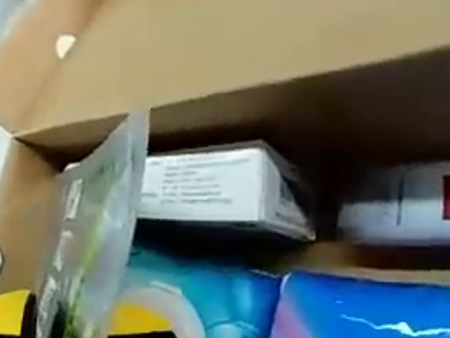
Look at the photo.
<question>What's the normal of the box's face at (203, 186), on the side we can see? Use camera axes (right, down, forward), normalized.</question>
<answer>x=-0.51, y=-0.23, z=-0.83</answer>
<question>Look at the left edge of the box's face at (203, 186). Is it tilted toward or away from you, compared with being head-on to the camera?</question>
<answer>Away.</answer>
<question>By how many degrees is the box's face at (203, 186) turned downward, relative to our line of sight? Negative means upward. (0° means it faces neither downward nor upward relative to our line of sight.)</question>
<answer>-14</answer>
